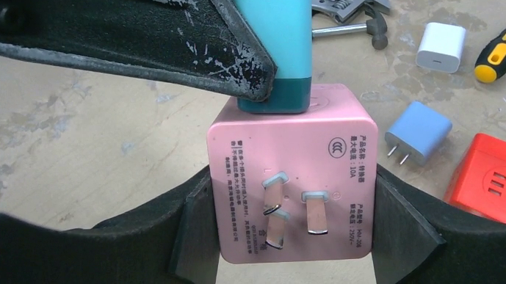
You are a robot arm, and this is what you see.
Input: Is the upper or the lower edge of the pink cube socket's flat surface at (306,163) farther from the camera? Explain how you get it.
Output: Normal (right, down, forward): [-0.08, 0.26, -0.96]
Result: The lower edge.
